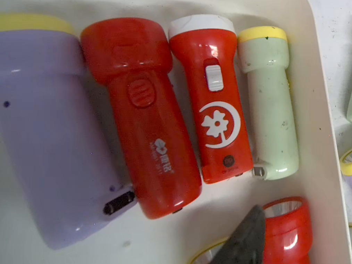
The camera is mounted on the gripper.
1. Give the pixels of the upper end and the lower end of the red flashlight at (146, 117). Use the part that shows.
(117, 18) and (174, 212)
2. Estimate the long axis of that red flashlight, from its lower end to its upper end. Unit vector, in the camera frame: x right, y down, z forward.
[-0.30, -0.95, 0.05]
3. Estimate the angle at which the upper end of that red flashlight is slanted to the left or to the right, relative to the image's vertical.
left by 16°
